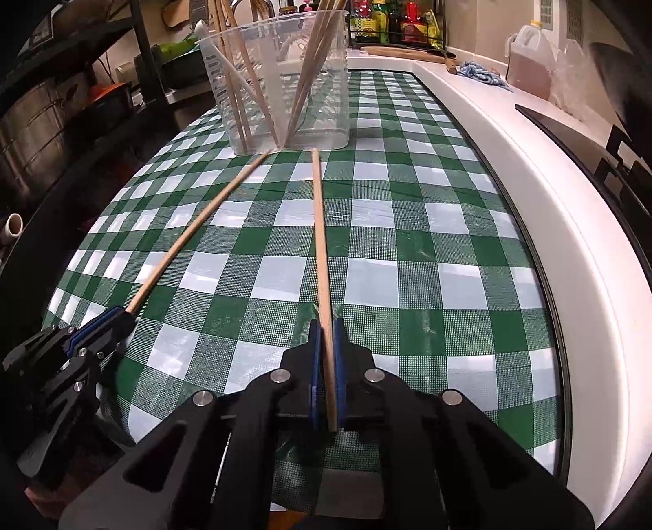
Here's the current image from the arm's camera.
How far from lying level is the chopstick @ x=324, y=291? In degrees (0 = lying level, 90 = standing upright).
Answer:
1 degree
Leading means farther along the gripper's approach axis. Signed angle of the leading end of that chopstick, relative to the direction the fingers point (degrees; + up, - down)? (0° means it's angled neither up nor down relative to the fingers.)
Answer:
37
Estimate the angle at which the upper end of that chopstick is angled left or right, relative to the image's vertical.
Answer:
4 degrees left
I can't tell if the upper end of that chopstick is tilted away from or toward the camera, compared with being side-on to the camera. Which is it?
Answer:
away
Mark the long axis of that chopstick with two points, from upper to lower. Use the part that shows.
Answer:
x=315, y=149 and x=333, y=432
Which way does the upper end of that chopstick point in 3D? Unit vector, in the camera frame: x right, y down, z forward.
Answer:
(-0.06, -0.78, 0.62)
